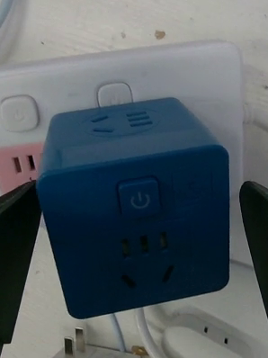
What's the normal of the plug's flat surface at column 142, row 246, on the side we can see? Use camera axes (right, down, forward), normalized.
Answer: (0.10, 0.39, -0.92)
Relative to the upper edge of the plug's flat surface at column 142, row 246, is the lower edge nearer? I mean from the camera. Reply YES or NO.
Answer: NO
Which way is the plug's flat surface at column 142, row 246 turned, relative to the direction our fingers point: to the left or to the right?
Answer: to the right
